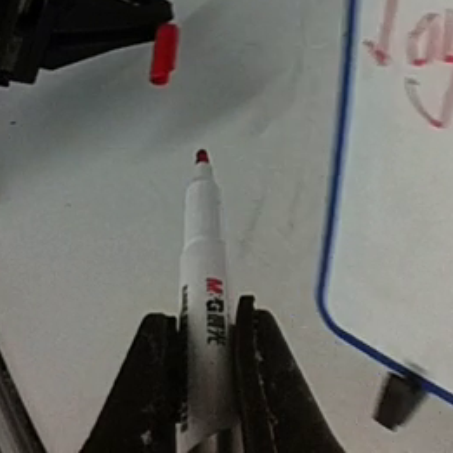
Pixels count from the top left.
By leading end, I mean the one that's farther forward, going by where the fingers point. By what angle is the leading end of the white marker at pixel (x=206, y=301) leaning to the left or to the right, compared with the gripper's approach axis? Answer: 0 degrees.
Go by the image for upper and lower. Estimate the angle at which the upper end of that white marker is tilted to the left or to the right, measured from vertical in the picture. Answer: To the left by 1 degree.
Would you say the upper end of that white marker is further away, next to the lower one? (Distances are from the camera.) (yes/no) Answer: Yes.
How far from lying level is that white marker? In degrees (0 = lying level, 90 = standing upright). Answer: 21 degrees.
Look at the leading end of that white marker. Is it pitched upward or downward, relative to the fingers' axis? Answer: Downward.
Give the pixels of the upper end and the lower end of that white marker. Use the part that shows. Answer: (x=204, y=151) and (x=208, y=452)
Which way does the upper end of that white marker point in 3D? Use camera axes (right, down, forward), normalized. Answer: x=-0.04, y=-0.57, z=0.82
